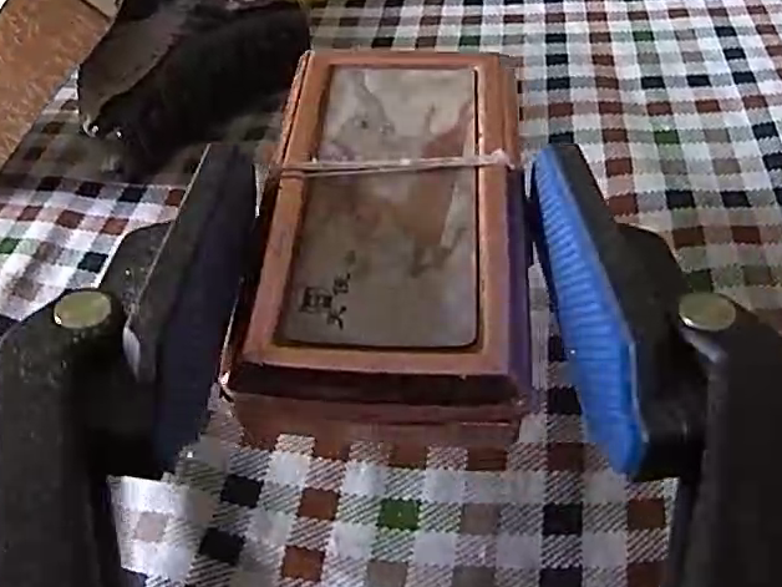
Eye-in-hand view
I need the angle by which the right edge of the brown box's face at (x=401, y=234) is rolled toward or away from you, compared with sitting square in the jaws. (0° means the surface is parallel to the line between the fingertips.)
4° toward

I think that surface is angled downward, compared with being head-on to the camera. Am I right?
no

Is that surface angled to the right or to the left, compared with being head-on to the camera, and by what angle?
4° left

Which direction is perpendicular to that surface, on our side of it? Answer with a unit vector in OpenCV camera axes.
x=-0.07, y=-0.53, z=-0.84

